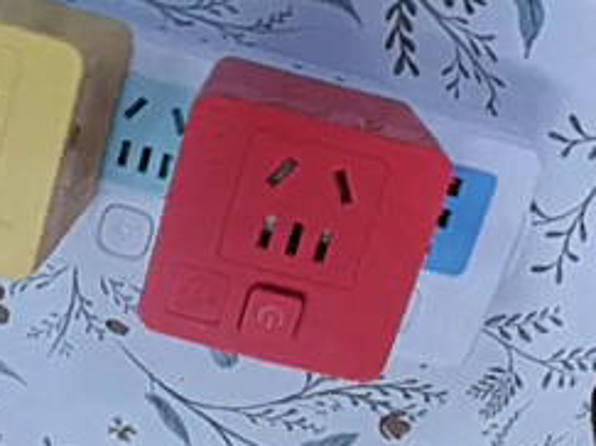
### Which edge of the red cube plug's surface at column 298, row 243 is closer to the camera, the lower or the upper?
Upper

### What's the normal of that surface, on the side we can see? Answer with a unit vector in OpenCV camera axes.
(0.02, 0.31, -0.95)

